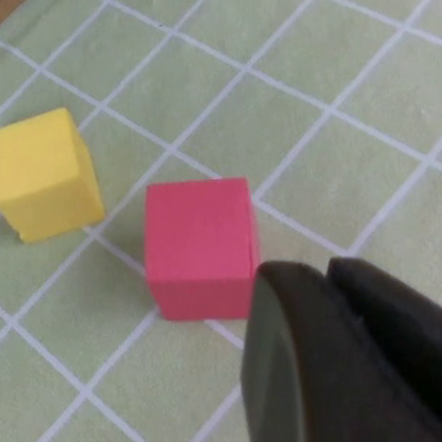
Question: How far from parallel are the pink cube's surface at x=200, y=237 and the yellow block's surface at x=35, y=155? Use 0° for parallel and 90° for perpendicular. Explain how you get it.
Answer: Normal (right, down, forward): [-0.14, -0.43, -0.89]
Other normal: [-0.14, -0.44, -0.88]
Result: 1 degree.

